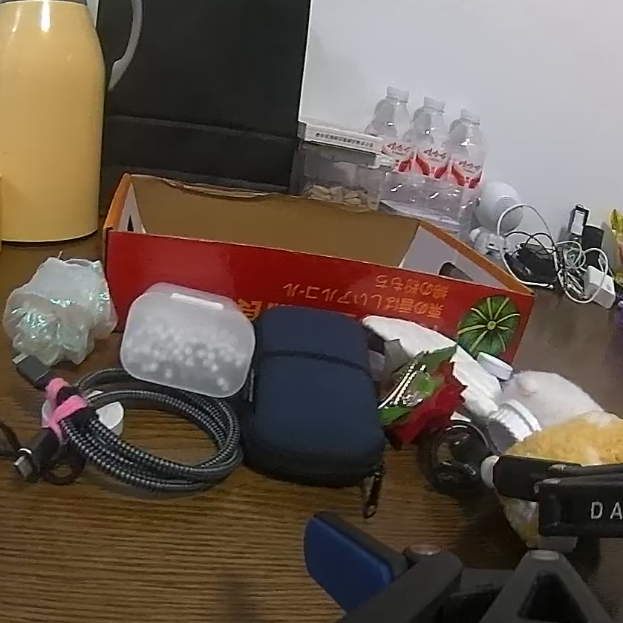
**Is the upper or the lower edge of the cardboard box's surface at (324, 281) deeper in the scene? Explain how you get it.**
Normal (right, down, forward): x=0.24, y=0.41, z=-0.88
Result: Lower.

